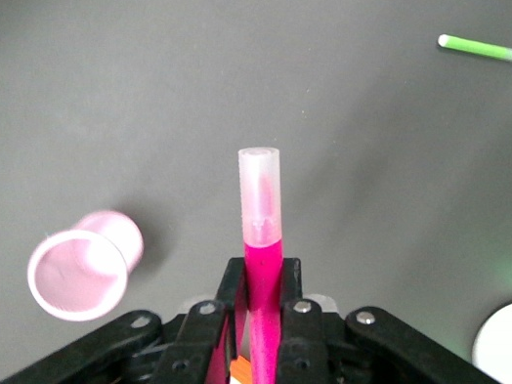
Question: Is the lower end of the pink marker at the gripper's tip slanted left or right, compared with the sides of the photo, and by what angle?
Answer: right by 2°

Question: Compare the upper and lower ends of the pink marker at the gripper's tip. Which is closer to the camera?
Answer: upper

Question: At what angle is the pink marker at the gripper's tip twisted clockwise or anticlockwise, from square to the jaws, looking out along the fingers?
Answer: 0°

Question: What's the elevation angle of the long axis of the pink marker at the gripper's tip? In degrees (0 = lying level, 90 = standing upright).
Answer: 5°

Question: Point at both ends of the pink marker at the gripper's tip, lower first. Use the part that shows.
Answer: (267, 383) and (258, 147)

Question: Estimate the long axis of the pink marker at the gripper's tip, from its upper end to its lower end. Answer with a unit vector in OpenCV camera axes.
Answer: [0.04, 0.96, 0.29]

